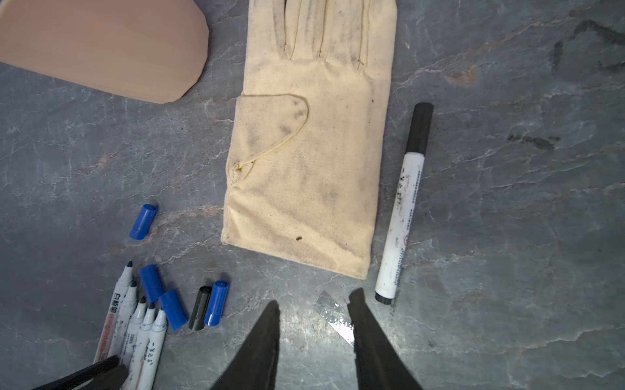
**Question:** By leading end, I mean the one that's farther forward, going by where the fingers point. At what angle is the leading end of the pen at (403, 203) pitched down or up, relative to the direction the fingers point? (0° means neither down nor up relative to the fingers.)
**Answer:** 64° up

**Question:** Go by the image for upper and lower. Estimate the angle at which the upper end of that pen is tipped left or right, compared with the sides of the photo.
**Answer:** 12° right

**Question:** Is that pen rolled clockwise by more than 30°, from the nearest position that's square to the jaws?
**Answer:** no

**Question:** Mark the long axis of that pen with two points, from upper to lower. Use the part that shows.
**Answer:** (425, 102) and (382, 303)

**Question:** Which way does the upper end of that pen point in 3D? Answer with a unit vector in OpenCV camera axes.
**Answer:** x=0.22, y=-0.97, z=-0.04

